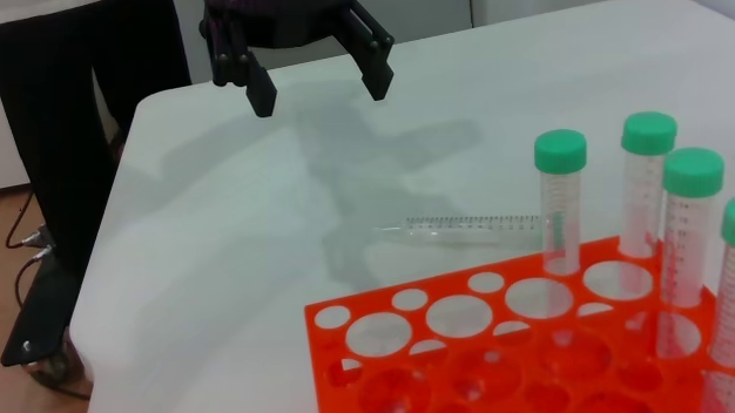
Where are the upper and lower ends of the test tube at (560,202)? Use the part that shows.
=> (561,129) and (560,274)
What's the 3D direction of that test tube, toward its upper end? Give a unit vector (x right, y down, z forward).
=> [-0.15, -0.79, -0.59]
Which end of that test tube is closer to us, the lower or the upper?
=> the upper end
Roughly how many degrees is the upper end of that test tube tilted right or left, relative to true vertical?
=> left by 1°
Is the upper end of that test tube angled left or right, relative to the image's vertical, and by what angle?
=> 0°
